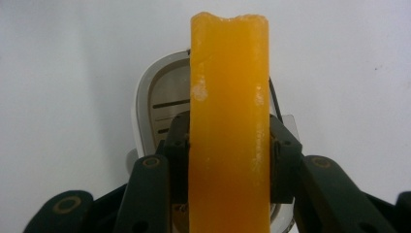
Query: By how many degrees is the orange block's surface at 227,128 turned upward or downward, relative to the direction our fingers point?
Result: 20 deg up
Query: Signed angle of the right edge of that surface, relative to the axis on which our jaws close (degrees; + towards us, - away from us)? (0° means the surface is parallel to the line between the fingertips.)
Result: 3
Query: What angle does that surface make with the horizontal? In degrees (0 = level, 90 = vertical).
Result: 4 deg
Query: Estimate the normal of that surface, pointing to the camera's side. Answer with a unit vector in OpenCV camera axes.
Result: [-0.05, -0.03, -1.00]
